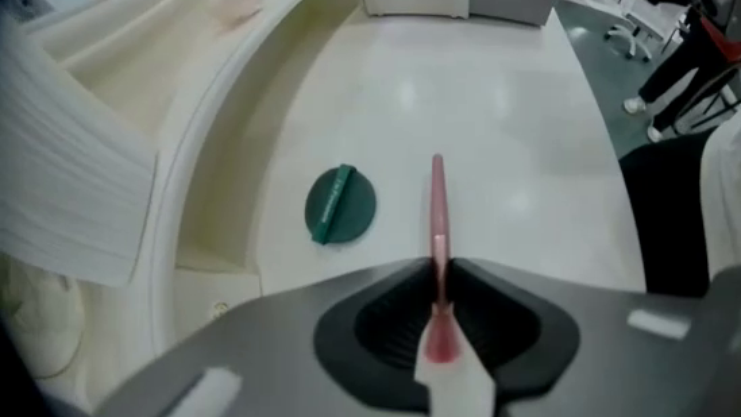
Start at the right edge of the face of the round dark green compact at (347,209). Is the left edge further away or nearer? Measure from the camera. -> Further away
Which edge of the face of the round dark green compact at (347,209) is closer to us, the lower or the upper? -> Lower
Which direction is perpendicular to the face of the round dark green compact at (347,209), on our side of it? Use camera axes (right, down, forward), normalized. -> (-0.18, -0.14, -0.97)
